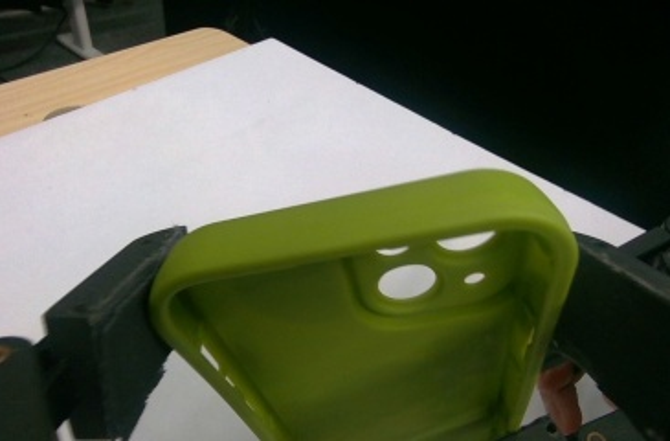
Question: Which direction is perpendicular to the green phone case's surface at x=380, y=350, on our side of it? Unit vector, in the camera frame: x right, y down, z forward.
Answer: (0.09, 0.56, -0.82)

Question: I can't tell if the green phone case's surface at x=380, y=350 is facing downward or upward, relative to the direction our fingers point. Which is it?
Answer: downward

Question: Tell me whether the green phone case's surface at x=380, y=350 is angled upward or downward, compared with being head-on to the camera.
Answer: downward

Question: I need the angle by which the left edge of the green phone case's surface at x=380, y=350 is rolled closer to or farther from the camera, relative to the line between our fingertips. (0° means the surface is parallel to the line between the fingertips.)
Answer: closer to the camera by 5 degrees

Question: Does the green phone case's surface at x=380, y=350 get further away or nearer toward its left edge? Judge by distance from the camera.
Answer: nearer

